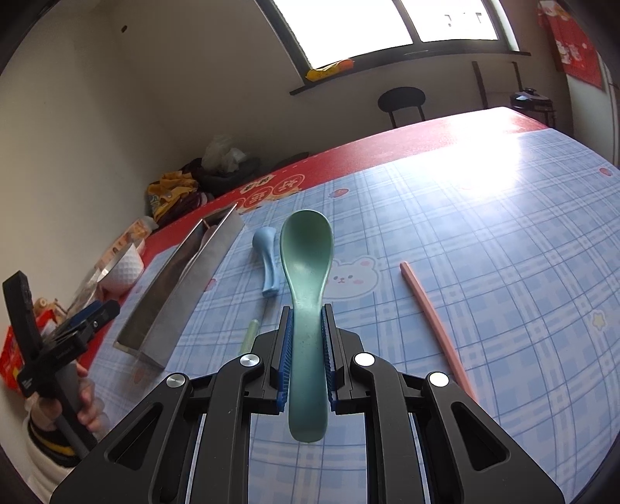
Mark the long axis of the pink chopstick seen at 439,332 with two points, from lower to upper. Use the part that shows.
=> 472,403 and 400,262
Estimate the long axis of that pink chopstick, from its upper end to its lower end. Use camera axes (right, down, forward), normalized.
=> x=0.11, y=0.58, z=-0.81
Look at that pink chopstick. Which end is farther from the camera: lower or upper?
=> The upper end.
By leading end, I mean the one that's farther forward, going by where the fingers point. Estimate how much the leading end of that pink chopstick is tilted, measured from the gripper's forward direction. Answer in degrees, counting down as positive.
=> -22
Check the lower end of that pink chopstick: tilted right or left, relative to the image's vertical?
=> Right.
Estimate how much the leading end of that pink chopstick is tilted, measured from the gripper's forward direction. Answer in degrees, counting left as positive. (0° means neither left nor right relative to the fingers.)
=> 6
